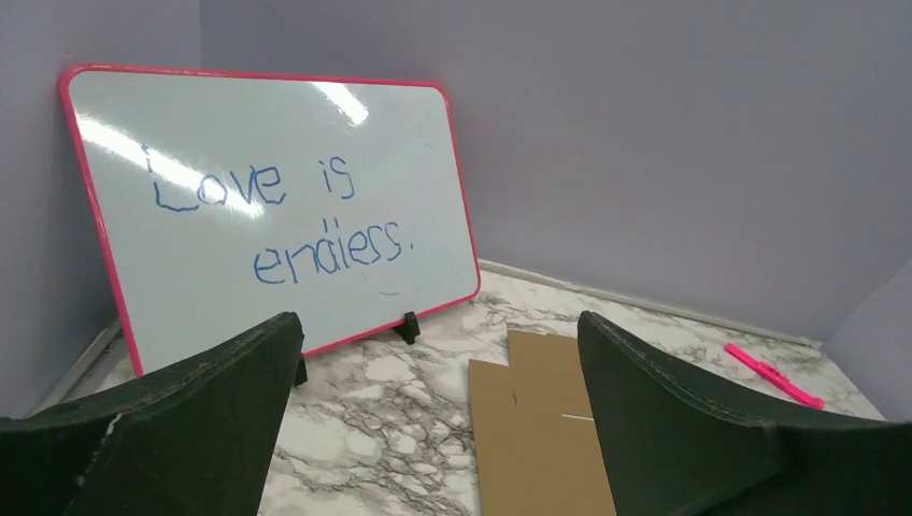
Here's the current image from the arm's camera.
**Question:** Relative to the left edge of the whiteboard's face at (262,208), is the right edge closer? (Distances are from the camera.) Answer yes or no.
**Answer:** no

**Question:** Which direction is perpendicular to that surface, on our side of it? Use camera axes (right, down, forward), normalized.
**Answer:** x=0.65, y=-0.05, z=-0.76

